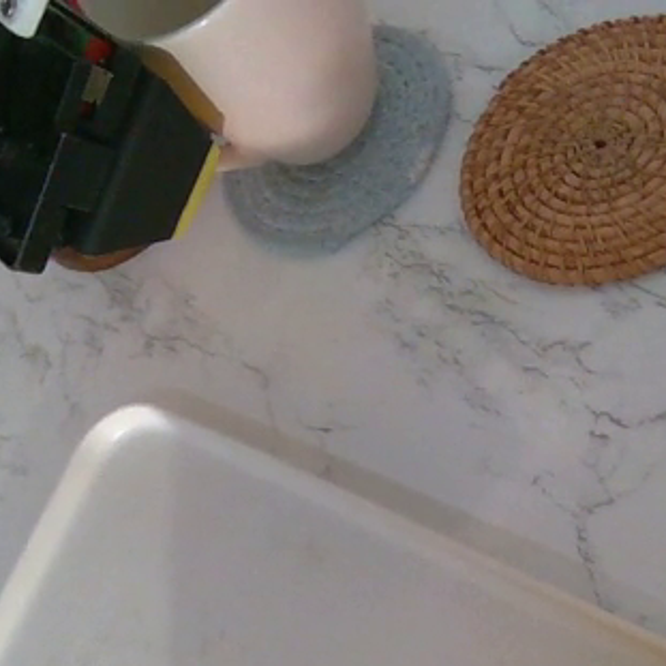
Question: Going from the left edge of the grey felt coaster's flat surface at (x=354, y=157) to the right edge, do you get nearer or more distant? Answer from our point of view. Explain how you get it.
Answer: Normal (right, down, forward): [-0.44, -0.44, -0.78]
Result: Nearer.

